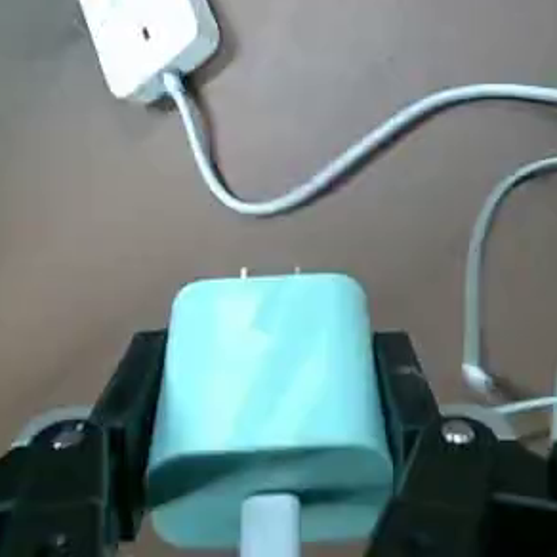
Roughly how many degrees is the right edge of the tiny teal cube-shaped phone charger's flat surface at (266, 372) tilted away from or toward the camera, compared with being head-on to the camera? 7° toward the camera
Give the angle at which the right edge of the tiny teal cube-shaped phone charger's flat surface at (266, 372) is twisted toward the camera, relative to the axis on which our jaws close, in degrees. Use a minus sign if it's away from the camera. 2
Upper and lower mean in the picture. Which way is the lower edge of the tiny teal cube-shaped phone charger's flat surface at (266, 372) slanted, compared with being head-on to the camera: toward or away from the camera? Toward the camera
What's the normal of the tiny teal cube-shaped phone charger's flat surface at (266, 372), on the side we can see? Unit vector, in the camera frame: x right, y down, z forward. x=-0.08, y=-0.71, z=-0.70
